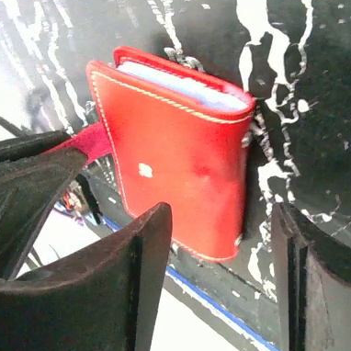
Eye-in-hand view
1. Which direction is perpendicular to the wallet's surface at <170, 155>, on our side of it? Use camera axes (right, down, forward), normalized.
(-0.60, 0.61, -0.52)
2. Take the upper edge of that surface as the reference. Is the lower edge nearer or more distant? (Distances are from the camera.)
More distant
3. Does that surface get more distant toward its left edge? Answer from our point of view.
Yes
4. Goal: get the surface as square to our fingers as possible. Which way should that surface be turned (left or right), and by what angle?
Turn it 31° right
